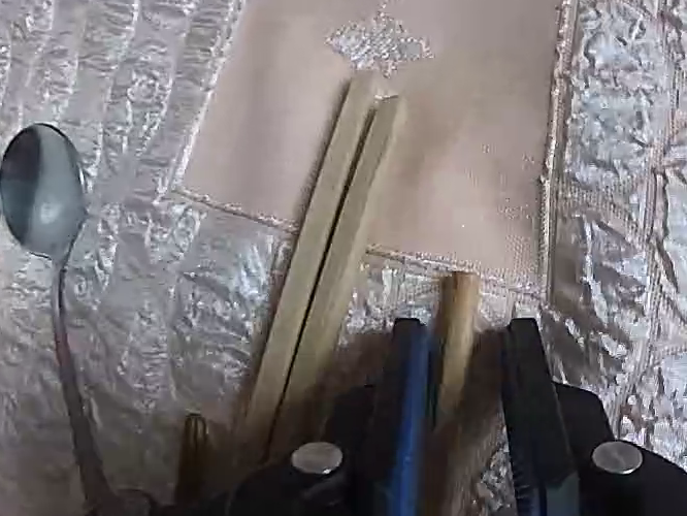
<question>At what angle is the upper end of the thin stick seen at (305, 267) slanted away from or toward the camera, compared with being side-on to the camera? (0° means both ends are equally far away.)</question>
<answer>6° away</answer>
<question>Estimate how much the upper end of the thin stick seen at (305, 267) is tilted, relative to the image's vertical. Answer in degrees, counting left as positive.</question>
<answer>-17</answer>
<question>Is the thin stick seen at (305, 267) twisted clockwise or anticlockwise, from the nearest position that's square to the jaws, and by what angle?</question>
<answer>17° clockwise</answer>
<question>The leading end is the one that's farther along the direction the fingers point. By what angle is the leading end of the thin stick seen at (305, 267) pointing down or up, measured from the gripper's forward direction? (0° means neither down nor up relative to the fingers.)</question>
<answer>57° up</answer>
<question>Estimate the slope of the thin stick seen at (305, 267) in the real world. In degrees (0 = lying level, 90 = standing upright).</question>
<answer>1°</answer>
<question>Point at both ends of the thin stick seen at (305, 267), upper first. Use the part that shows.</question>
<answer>(370, 72) and (248, 464)</answer>
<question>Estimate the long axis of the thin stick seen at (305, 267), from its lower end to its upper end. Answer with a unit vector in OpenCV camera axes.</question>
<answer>x=0.30, y=-0.95, z=0.13</answer>
